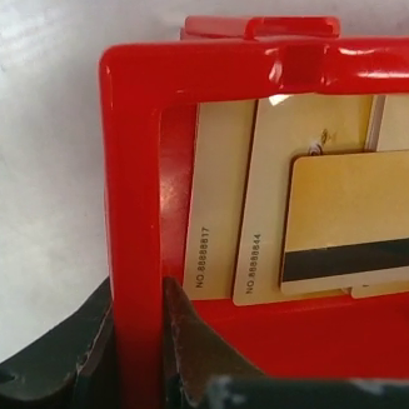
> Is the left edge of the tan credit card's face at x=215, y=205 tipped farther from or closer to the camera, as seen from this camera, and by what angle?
closer to the camera by 17 degrees
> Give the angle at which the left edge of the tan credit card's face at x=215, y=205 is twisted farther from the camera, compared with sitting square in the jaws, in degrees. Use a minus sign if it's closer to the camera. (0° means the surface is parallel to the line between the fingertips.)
-11
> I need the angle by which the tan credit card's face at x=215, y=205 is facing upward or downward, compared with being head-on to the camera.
downward by 22 degrees
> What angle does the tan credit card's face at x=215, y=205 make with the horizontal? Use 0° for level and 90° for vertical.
3 degrees
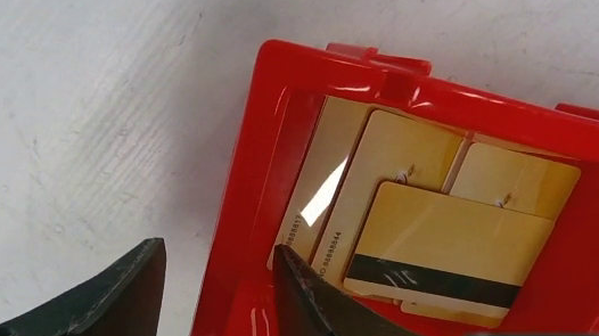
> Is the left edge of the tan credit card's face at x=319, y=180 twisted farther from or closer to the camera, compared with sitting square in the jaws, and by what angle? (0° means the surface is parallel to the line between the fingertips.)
0 degrees
